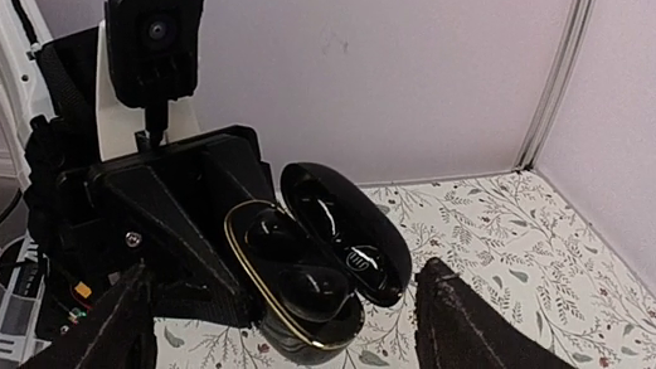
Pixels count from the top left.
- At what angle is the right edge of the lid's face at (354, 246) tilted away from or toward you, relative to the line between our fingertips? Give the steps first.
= Normal (right, down, forward): [-0.54, 0.00, -0.84]
Line between the fingertips: [0.99, -0.04, 0.10]
Result: toward me by 39°
